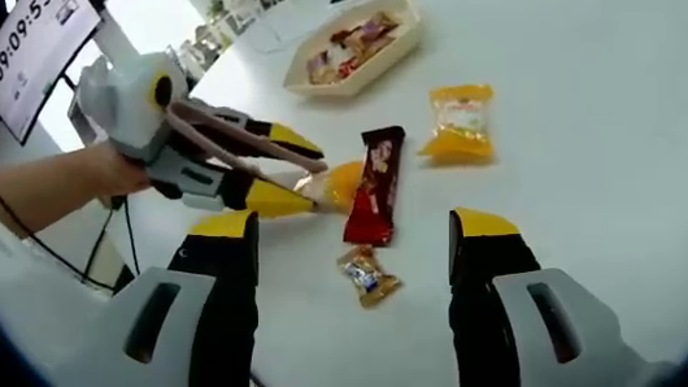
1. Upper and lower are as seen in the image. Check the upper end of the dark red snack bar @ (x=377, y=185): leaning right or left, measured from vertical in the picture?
Right
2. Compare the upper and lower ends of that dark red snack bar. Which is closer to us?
Lower
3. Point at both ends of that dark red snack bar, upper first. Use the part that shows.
(x=386, y=124) and (x=367, y=245)
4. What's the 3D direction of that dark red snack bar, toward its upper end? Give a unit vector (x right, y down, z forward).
x=0.20, y=-0.90, z=0.39
